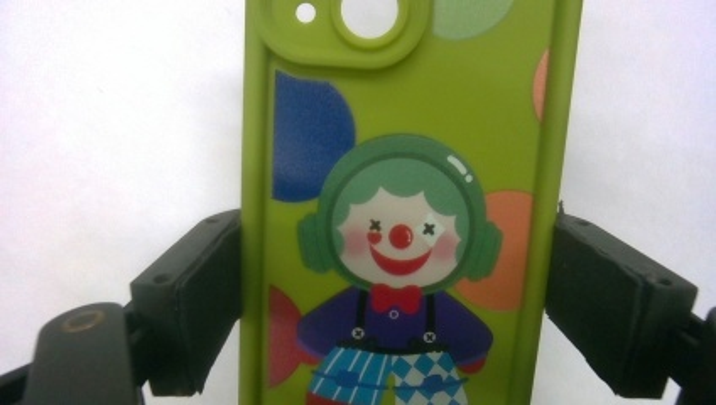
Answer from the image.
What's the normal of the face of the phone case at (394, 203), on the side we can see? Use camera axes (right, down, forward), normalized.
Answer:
[0.00, 0.16, -0.99]
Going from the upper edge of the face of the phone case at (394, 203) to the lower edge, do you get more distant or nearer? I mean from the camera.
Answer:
More distant
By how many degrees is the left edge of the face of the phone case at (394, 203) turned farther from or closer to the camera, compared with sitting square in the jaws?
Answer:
0°
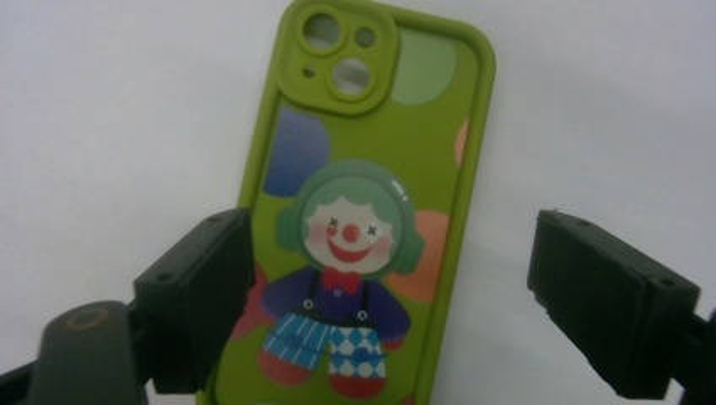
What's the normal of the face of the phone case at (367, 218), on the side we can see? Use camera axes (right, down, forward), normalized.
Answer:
[0.03, -0.05, -1.00]
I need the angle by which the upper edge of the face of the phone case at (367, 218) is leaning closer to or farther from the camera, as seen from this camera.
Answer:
0°
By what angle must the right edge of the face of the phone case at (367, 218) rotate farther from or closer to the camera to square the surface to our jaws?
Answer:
Turn it closer to the camera by 1°
